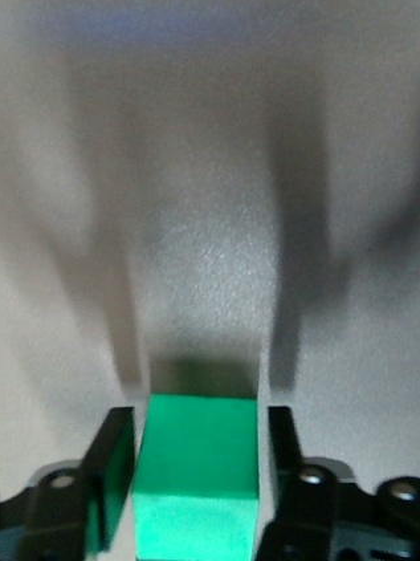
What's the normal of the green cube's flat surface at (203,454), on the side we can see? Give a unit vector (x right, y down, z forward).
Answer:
x=0.04, y=-0.83, z=-0.56
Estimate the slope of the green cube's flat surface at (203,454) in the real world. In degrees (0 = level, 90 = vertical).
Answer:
89 degrees
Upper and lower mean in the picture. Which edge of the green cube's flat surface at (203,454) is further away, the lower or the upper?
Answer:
the upper edge
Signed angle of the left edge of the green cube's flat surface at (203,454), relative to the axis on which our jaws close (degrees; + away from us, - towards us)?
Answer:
-4
